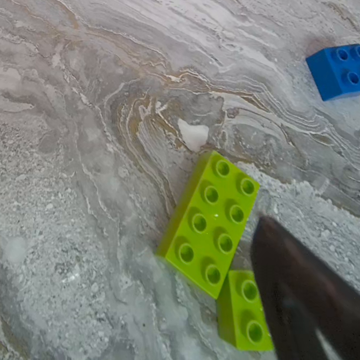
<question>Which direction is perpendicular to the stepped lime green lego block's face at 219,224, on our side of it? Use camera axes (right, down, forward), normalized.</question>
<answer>[0.35, -0.08, -0.93]</answer>
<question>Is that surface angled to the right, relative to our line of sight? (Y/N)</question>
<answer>Y</answer>
